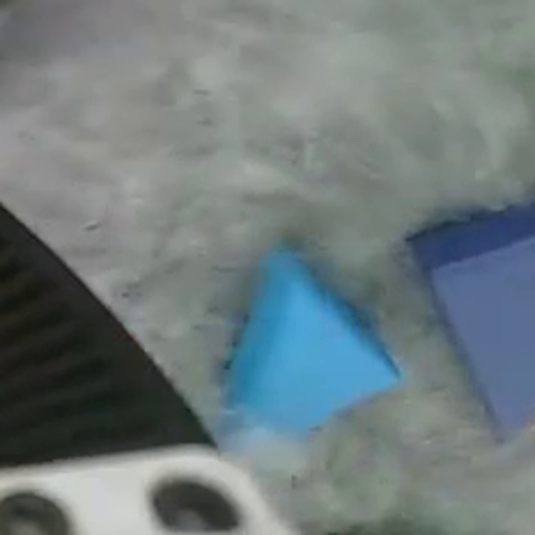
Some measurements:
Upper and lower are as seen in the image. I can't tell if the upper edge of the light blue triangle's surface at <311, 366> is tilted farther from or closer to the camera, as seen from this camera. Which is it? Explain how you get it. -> Normal (right, down, forward): x=0.28, y=0.70, z=-0.65
Result: closer to the camera
